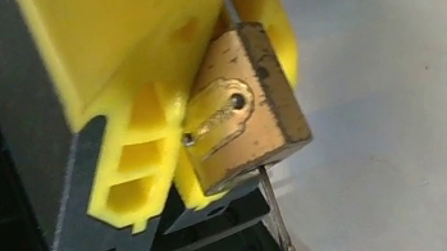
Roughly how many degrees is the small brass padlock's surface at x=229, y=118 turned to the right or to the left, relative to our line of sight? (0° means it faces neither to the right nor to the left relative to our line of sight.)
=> left by 43 deg
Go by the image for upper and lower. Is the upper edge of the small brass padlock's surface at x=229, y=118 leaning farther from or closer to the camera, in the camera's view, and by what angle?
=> closer by 13 deg
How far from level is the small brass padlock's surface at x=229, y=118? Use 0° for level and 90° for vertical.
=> 38 deg
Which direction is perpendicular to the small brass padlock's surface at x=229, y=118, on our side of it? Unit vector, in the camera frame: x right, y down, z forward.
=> [-0.68, 0.18, -0.71]
